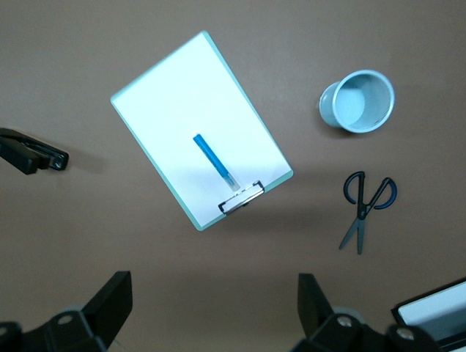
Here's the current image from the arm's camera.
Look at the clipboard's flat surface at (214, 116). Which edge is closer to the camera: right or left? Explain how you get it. Normal (right, down, forward): [-0.09, 0.17, -0.98]
Result: The right edge.
